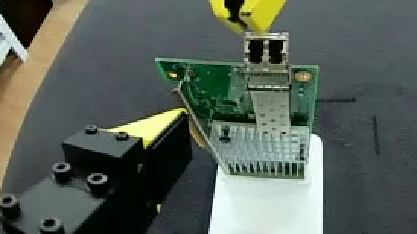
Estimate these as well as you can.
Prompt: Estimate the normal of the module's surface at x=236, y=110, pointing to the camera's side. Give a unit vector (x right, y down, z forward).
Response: x=-0.22, y=0.83, z=-0.52

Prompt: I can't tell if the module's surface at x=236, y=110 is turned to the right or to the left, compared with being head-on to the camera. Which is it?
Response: left

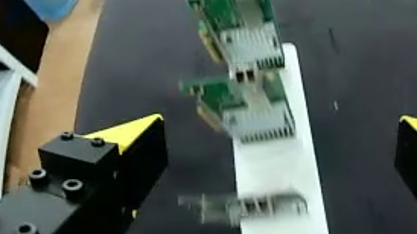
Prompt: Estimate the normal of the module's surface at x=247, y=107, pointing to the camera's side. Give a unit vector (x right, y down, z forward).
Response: x=0.00, y=0.91, z=-0.41

